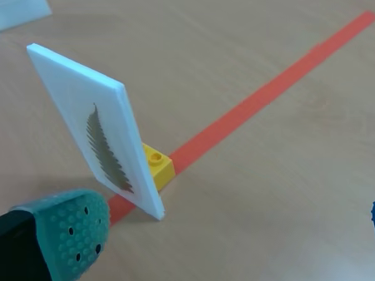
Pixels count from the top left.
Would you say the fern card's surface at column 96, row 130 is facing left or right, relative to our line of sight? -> left
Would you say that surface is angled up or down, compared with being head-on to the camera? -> down
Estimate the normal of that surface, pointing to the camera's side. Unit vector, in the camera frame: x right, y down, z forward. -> [-0.63, 0.56, -0.53]
